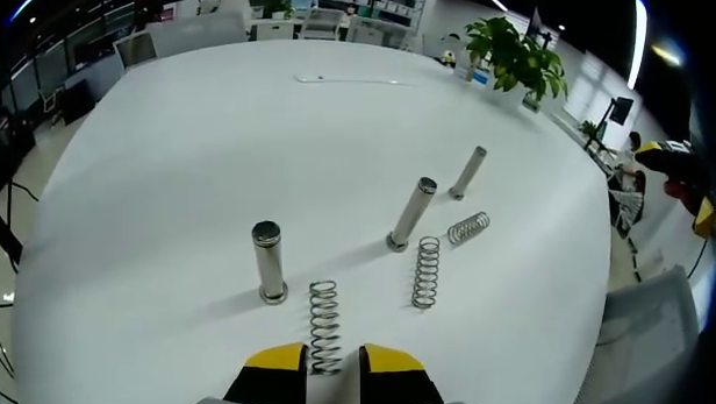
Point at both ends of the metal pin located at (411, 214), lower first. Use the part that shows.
(391, 249) and (431, 179)
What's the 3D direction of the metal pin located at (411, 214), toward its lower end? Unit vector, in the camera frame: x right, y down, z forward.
(-0.23, 0.69, 0.68)
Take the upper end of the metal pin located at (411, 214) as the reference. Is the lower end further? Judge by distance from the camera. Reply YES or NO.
YES
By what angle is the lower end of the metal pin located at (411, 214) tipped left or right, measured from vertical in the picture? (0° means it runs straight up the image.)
left by 30 degrees
